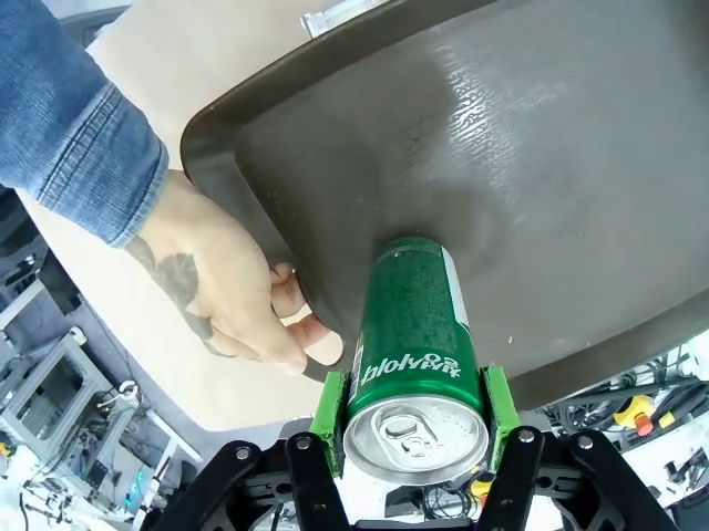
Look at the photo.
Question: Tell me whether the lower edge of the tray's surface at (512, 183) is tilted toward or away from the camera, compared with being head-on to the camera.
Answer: Away

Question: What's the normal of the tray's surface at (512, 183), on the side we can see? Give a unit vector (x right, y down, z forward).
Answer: x=-0.09, y=0.50, z=-0.86

